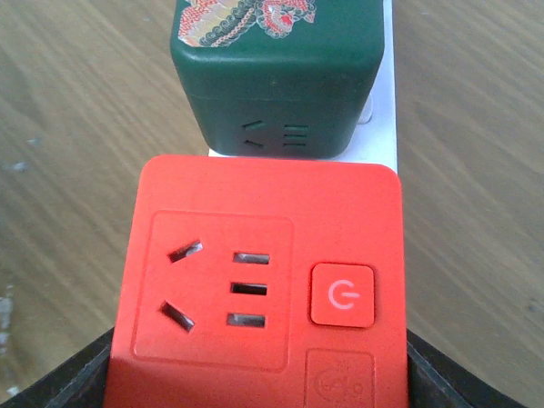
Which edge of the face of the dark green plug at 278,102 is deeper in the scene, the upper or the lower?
lower
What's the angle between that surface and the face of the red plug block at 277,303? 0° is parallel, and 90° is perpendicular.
90 degrees
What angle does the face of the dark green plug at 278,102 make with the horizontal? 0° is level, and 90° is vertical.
89 degrees
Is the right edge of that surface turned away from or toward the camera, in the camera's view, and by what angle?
toward by 6 degrees
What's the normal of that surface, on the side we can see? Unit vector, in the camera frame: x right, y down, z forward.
(-0.07, 0.95, -0.29)
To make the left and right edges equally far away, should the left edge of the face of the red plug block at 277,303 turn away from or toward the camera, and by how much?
turn it toward the camera by 1 degree
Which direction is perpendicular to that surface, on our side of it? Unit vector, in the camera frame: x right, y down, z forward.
(-0.04, -0.29, -0.96)
